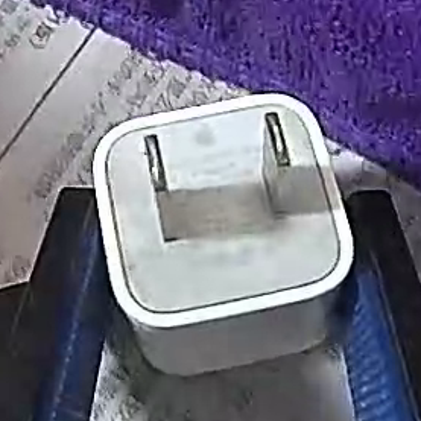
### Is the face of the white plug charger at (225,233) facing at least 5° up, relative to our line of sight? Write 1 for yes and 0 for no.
1

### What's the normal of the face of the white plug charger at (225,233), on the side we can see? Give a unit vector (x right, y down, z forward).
[-0.09, -0.34, -0.94]

